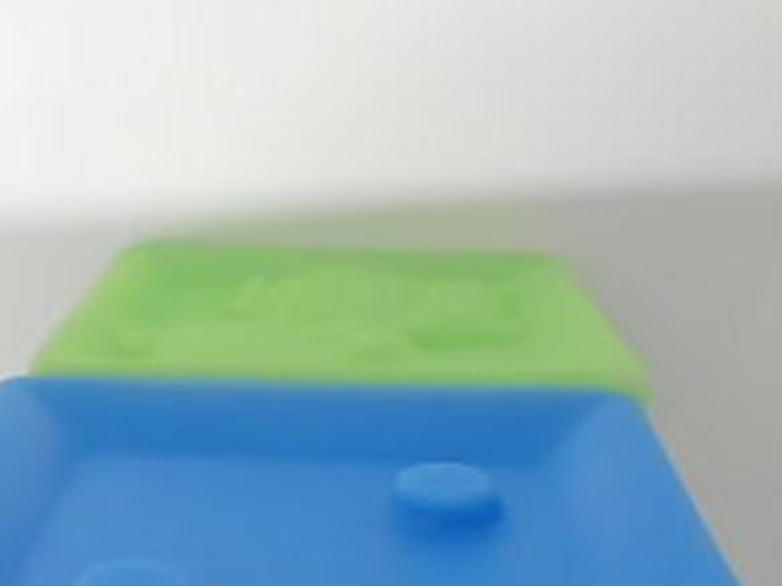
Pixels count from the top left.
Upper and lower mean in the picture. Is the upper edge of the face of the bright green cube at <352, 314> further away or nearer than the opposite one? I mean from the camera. Further away
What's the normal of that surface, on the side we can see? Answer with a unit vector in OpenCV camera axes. [0.03, -0.97, -0.24]
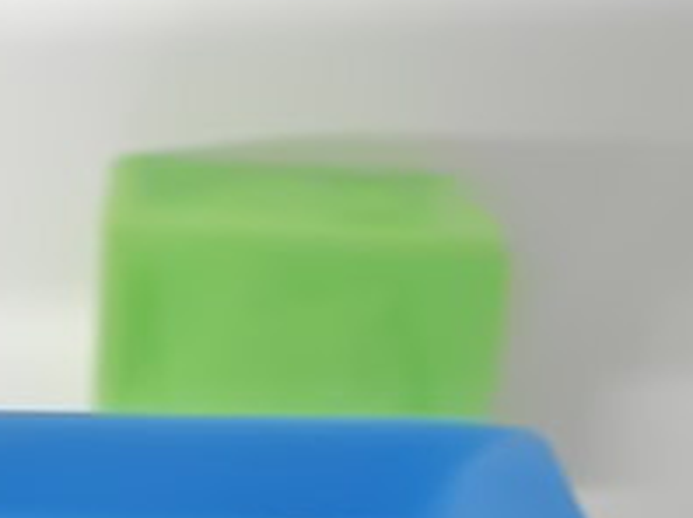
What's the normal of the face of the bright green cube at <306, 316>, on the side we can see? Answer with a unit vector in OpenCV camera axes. [0.08, 0.23, -0.97]
